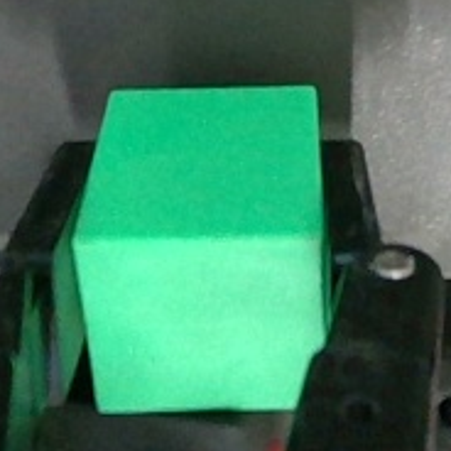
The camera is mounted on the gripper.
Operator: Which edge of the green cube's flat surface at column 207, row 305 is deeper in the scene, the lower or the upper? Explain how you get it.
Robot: Normal (right, down, forward): x=-0.04, y=0.61, z=-0.79
Result: the lower edge
